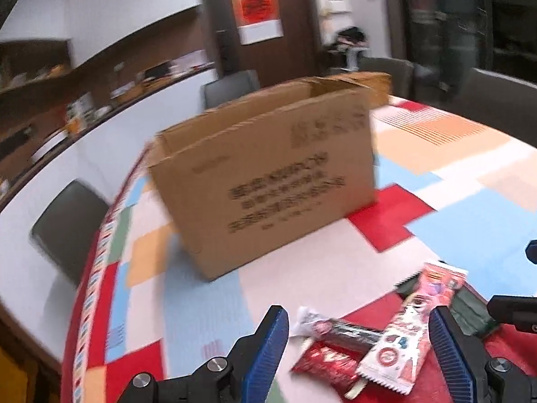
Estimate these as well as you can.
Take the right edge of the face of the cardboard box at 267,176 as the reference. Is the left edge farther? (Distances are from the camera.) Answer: No.
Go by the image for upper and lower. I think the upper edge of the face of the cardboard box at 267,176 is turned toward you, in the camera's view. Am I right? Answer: Yes.
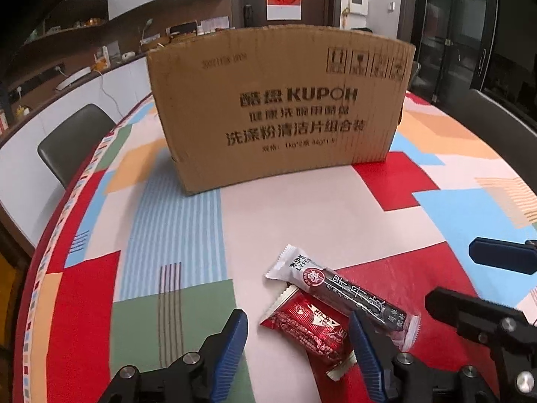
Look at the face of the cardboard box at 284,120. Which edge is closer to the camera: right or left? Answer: Left.
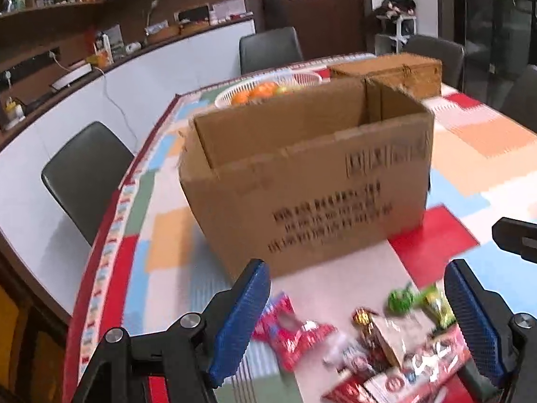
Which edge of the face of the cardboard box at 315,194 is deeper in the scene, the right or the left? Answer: Right.
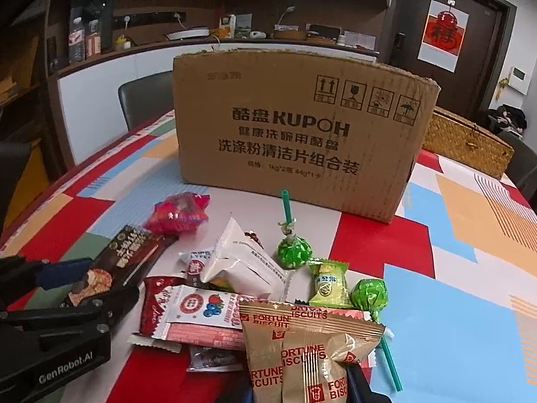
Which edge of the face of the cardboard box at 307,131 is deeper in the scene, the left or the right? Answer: Left.
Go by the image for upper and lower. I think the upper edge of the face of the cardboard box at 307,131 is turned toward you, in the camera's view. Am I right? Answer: Yes.
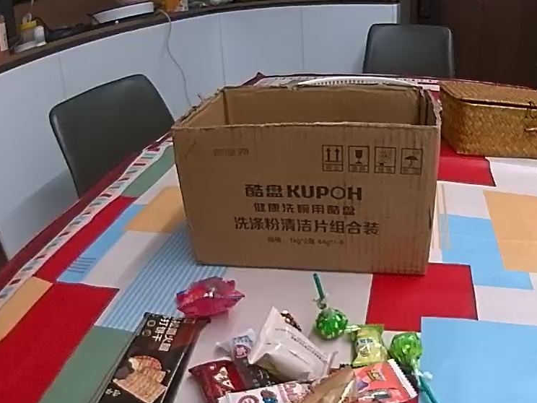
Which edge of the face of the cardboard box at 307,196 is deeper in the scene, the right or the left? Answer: Left.
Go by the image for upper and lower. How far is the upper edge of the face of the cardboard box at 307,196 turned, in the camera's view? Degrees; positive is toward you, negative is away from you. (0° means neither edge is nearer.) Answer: 29
